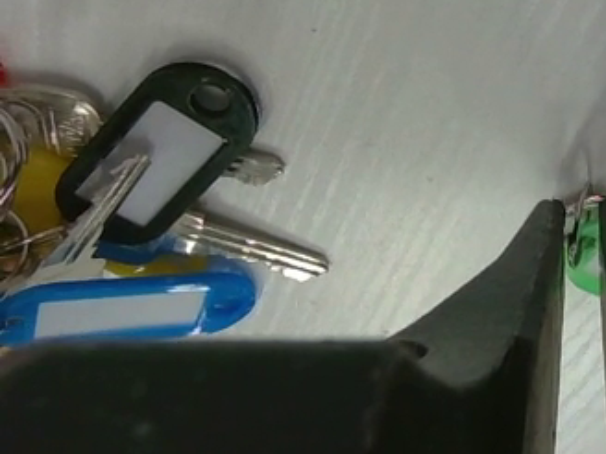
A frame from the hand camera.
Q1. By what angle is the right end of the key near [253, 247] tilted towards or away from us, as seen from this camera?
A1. Away from us by 6°.

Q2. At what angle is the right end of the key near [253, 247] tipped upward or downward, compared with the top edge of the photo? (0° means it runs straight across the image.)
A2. Downward by 18°.

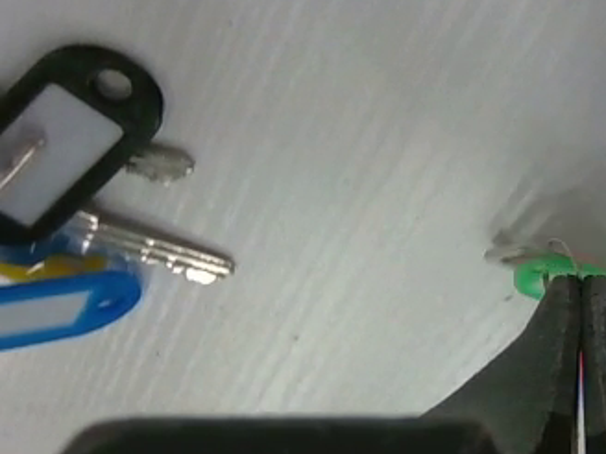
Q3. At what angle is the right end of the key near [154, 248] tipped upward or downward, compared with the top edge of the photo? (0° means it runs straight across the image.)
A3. Downward by 18°.

